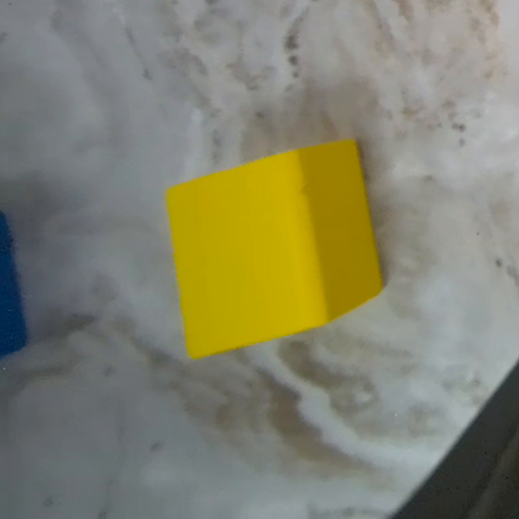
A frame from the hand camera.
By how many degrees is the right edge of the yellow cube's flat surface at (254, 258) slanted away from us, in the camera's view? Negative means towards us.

-48

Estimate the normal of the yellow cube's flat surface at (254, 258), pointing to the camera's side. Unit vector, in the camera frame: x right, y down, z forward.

[-0.72, 0.22, -0.66]

